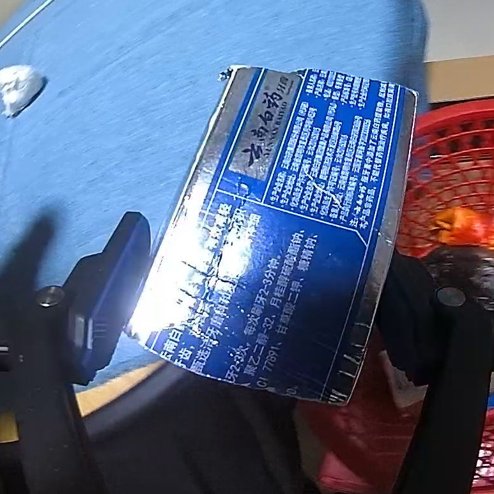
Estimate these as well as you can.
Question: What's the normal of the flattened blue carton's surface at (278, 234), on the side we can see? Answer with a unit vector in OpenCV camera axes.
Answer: [-0.07, -0.20, -0.98]

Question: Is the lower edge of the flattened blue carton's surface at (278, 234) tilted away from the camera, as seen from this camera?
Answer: no

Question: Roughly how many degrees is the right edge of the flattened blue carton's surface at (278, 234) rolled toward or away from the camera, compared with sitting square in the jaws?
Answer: 5° toward the camera

